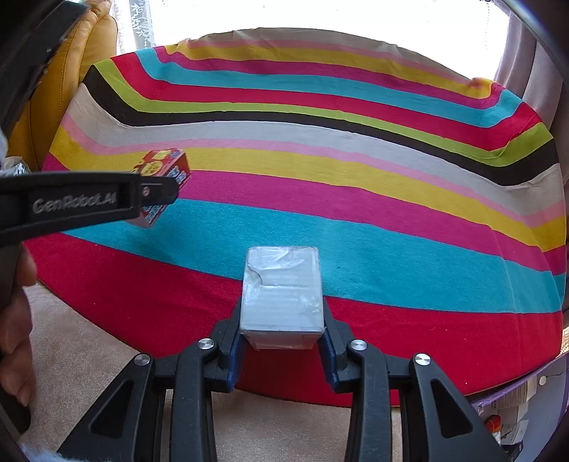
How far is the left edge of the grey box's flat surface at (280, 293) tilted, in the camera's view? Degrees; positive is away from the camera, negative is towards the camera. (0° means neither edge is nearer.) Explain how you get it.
Normal (right, down, forward): [0.01, -0.60, -0.80]
Result: 0
